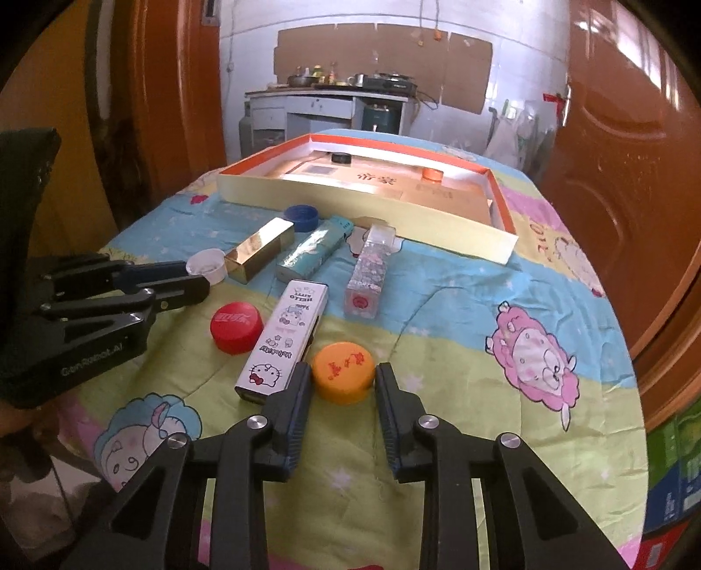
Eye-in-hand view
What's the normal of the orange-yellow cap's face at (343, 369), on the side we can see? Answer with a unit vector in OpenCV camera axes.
x=0.06, y=-0.68, z=-0.73

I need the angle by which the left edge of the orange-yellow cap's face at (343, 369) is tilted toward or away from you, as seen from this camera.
Toward by 3°.

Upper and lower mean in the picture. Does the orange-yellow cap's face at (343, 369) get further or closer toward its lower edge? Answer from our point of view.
Closer.

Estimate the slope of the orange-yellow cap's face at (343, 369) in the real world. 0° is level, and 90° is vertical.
5°.

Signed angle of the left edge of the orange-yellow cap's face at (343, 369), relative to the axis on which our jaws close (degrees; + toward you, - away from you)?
3

